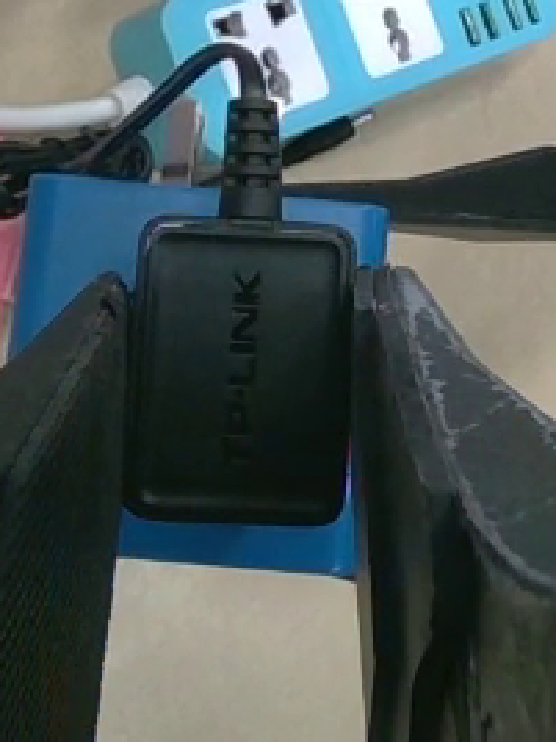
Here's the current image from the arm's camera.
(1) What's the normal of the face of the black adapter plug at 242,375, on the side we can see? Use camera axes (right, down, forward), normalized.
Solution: [0.01, 0.00, -1.00]
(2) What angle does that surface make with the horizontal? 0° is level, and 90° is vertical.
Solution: 33°
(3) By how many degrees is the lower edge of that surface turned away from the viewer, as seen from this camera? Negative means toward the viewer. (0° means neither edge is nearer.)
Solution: 0
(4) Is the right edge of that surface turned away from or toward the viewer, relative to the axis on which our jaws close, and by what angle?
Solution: away from the viewer by 2°
